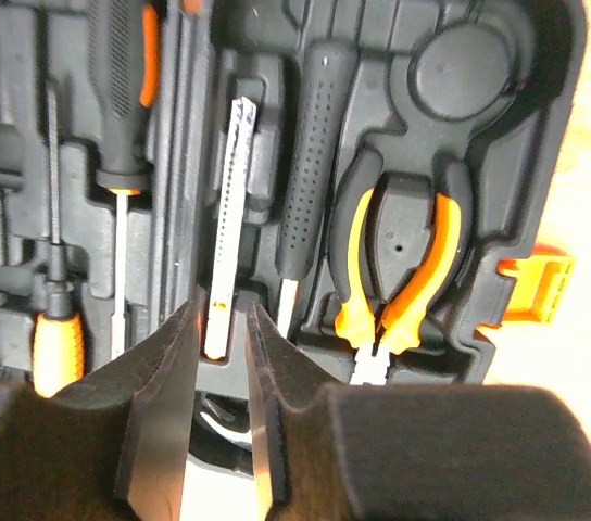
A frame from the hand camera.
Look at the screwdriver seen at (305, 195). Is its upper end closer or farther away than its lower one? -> closer
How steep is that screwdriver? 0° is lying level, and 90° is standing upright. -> 2°
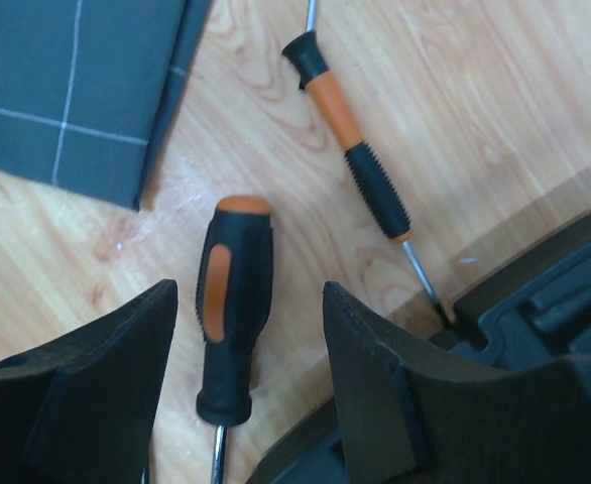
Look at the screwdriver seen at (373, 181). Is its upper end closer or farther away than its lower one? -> closer
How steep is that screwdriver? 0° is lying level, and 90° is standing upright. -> 8°
